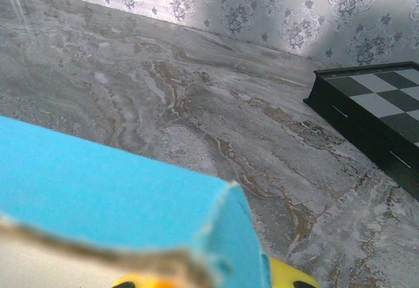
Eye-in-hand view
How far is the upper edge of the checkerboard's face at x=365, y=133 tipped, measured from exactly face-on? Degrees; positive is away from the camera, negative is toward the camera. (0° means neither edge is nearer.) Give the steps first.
Normal (right, down, forward): x=-0.93, y=0.19, z=-0.32
Result: -11
